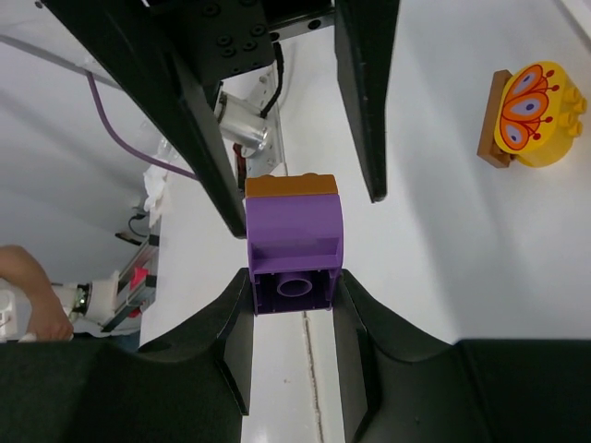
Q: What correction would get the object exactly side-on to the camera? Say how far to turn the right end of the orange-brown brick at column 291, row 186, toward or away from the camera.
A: Turn it 5 deg toward the camera.
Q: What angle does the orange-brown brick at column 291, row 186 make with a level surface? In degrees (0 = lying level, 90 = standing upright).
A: 56 deg.
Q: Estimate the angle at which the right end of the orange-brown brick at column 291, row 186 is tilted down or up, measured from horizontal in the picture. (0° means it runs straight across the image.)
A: 3 deg up.
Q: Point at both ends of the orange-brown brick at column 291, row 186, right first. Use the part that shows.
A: column 337, row 183 and column 244, row 188
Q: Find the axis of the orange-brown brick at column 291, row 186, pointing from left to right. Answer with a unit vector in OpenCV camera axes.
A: x=0.99, y=-0.06, z=0.10
